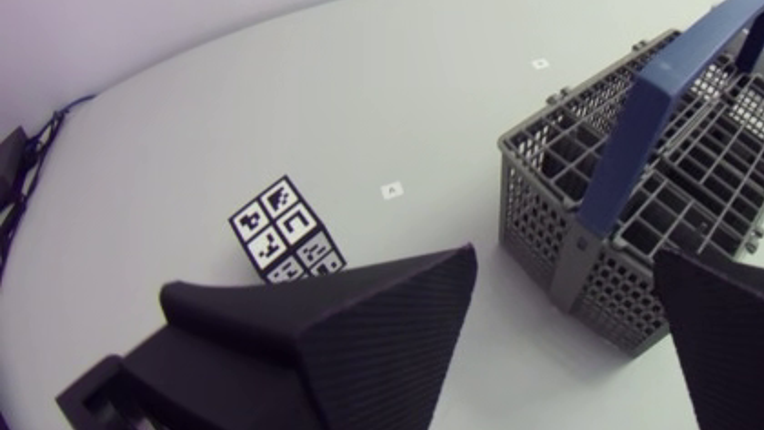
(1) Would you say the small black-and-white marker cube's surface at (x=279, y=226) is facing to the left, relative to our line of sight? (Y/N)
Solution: Y
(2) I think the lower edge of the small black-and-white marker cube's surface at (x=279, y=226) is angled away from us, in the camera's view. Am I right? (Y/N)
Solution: N
